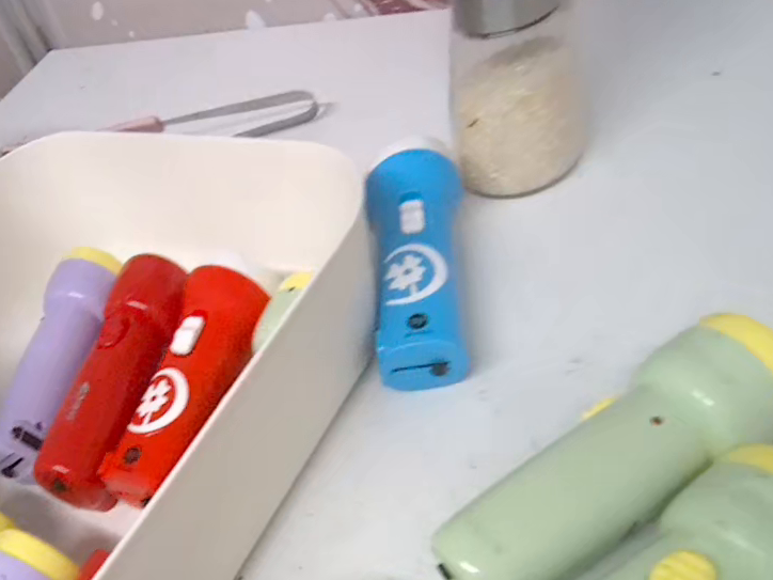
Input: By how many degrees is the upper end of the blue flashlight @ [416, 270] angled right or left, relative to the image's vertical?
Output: 3° left.
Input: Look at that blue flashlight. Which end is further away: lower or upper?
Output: The upper end.
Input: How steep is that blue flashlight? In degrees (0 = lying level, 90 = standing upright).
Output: 8°.
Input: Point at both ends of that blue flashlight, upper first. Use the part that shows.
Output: [410, 143] and [422, 389]
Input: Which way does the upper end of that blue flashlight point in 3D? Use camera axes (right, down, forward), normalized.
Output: x=-0.04, y=-0.74, z=0.67
